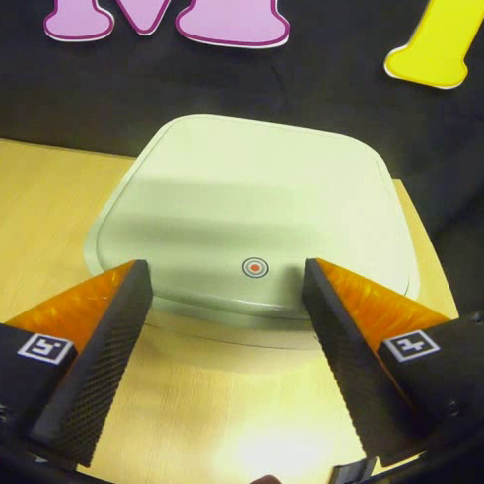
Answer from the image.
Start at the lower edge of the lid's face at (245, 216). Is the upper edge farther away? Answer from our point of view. yes
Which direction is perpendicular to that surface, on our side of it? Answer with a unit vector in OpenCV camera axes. x=0.08, y=-0.54, z=-0.84
